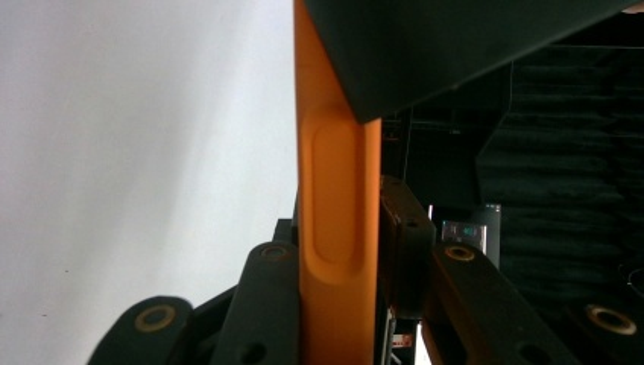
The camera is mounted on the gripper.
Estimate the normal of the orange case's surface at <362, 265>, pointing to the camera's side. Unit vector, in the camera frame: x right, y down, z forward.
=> (-0.01, 0.19, -0.98)
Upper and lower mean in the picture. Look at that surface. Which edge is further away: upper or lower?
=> lower
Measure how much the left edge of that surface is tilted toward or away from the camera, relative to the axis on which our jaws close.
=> 1 degree away
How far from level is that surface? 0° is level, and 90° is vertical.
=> 74 degrees
